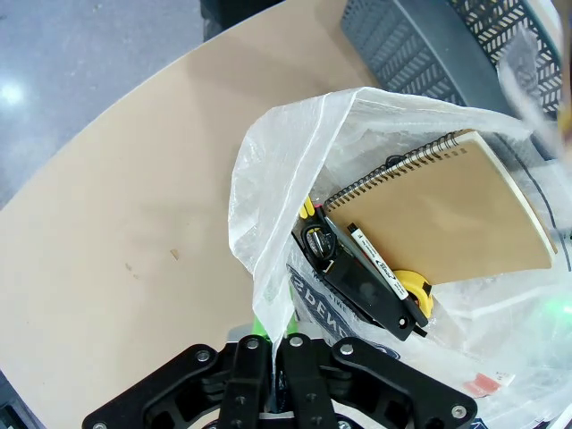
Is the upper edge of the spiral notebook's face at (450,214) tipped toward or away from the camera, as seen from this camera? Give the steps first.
Normal (right, down, forward): [-0.59, 0.69, -0.43]
Result: Toward.

